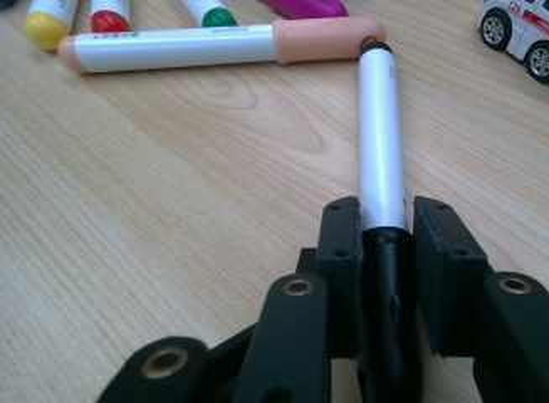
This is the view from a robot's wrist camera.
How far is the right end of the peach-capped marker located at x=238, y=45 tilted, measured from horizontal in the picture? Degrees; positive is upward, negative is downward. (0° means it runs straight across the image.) 4
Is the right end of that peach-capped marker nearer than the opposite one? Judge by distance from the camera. yes
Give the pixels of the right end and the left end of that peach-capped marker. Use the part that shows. x=385, y=35 and x=60, y=57
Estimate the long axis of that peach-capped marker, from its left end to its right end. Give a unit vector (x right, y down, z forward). x=0.98, y=-0.08, z=-0.18
